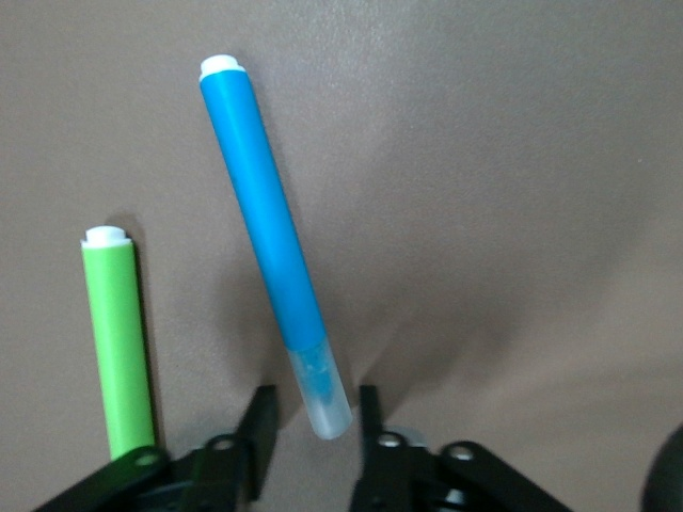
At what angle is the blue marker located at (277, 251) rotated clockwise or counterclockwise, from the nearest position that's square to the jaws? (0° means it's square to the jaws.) counterclockwise by 15°
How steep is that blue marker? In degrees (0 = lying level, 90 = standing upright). 2°
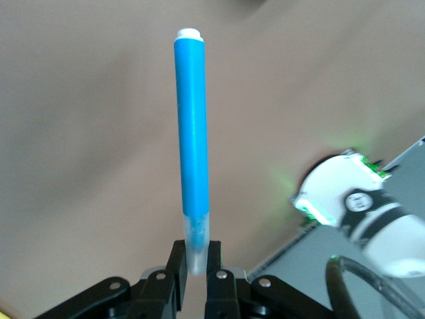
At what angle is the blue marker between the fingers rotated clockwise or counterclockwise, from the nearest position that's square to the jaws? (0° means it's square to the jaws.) 0°
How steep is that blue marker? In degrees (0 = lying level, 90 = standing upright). 21°
